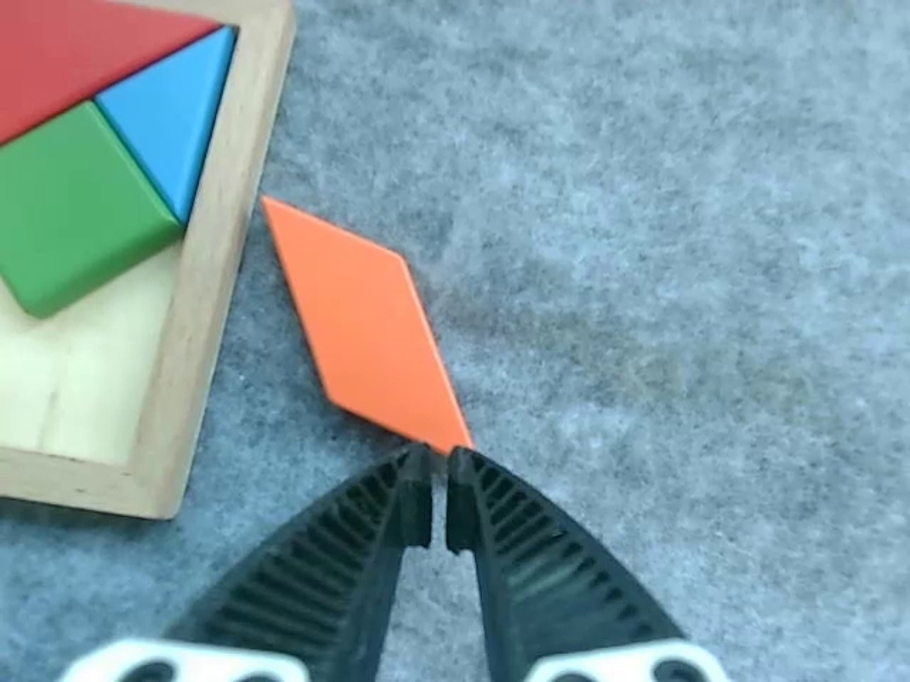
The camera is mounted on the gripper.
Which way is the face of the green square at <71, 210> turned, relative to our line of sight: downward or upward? Up.
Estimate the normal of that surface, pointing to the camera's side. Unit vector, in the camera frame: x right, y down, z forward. (0.05, -0.19, -0.98)
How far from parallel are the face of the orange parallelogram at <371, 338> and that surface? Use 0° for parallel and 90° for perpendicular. 4°.
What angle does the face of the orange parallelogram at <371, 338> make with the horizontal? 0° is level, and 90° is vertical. 5°.
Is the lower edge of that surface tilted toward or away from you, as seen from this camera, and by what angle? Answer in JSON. {"direction": "toward", "degrees": 7}
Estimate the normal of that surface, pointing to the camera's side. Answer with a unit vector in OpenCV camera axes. (0.06, -0.12, -0.99)
